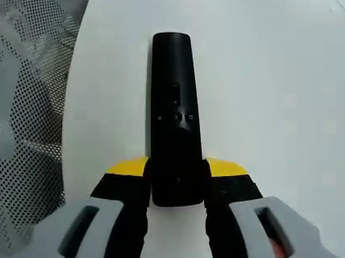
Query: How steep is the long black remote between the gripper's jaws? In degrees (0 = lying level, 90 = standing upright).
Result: 1 deg.
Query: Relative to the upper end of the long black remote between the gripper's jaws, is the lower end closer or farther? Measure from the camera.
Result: Closer.
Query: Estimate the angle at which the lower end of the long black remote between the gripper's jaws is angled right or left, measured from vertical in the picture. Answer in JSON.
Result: {"direction": "right", "degrees": 2}
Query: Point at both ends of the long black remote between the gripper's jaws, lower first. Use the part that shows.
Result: (177, 206) and (171, 32)
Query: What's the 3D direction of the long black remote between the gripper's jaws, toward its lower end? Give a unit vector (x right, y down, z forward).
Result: (0.04, 0.98, -0.18)
